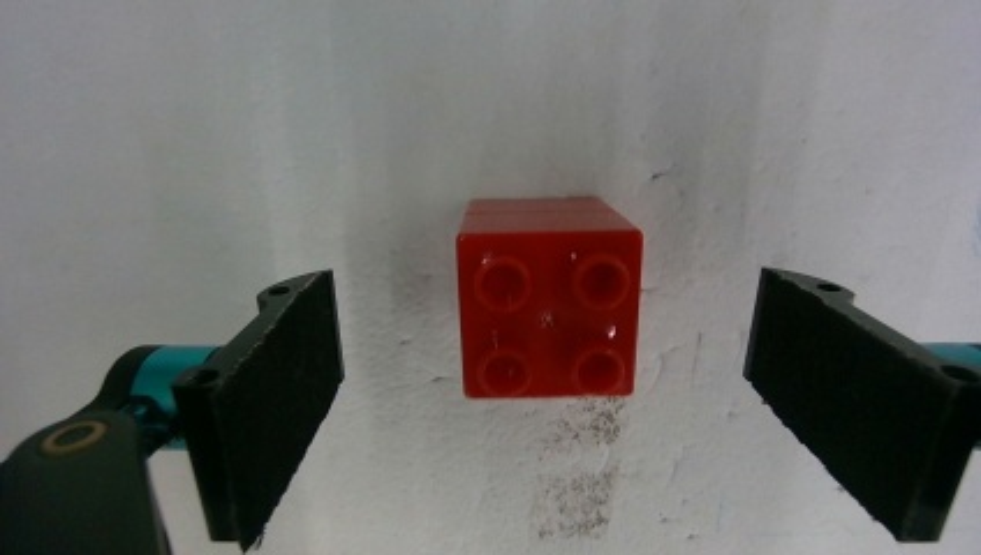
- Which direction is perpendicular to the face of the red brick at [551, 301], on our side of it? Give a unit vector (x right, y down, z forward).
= (-0.04, 0.13, -0.99)
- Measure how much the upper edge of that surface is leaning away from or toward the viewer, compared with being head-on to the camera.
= 10° toward the viewer
